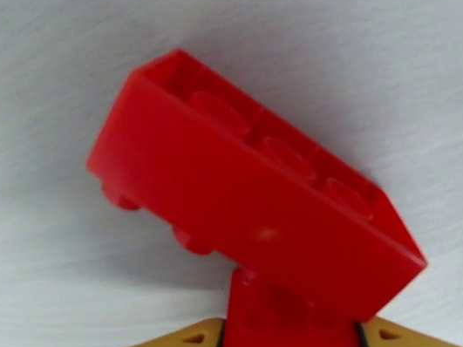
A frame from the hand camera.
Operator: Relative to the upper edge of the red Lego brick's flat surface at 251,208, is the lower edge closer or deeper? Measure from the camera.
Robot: Deeper
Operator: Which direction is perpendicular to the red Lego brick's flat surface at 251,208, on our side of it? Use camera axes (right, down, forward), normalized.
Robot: (-0.06, 0.38, -0.92)
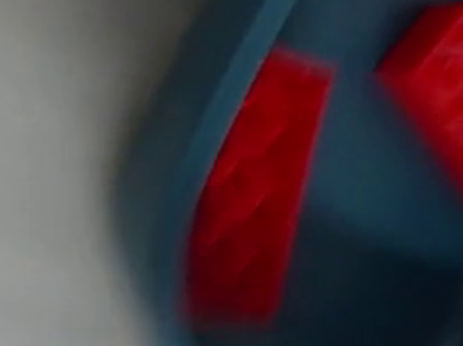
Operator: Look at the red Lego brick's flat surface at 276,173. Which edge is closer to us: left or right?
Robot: Left
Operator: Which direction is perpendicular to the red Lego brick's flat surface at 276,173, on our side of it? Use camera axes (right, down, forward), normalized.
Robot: (0.50, 0.08, -0.86)
